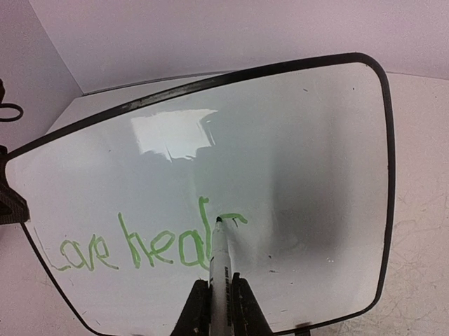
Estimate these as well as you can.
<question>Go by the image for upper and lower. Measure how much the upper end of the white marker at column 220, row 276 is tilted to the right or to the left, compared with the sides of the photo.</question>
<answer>1 degree left</answer>
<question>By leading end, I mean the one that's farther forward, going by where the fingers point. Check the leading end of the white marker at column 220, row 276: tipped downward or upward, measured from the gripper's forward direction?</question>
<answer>down</answer>
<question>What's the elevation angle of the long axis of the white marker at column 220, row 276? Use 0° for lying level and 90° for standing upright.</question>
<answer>41 degrees</answer>
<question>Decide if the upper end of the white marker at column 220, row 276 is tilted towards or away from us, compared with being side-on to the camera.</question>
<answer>away</answer>
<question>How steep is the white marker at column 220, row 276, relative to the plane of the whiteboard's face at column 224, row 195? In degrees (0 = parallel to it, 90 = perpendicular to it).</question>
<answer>79 degrees</answer>
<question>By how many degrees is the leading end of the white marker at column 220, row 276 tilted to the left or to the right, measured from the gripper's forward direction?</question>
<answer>0 degrees</answer>
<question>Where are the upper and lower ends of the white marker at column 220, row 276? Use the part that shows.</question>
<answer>column 219, row 217 and column 221, row 335</answer>
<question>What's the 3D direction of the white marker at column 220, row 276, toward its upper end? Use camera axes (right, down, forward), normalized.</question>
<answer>(-0.03, -0.12, 0.99)</answer>
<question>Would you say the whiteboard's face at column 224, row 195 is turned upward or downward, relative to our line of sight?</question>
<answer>down</answer>
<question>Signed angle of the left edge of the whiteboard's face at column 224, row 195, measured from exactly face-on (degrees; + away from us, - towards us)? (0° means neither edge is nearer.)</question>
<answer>4</answer>
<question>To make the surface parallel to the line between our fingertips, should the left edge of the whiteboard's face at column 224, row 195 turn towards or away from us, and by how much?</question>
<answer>turn it 5 degrees towards us</answer>
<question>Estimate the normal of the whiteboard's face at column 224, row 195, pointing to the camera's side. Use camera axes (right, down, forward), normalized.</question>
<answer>(-0.06, 0.28, -0.96)</answer>
